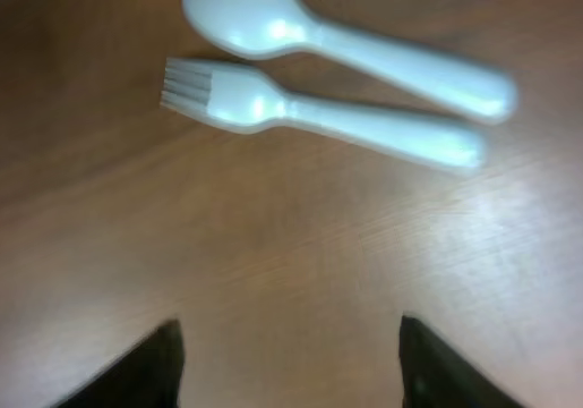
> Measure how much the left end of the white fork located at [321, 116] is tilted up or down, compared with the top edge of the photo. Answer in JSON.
{"direction": "up", "degrees": 11}
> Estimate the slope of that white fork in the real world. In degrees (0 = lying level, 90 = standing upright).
0 degrees
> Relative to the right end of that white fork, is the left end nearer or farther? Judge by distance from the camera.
nearer
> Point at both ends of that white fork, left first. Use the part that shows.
[163, 86] and [486, 149]
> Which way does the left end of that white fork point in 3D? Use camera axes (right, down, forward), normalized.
x=-0.98, y=-0.16, z=-0.13
